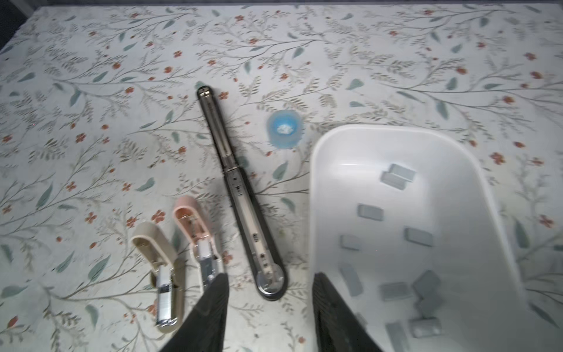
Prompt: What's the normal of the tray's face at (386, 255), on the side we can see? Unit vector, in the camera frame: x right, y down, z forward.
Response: [-0.04, -0.38, -0.93]

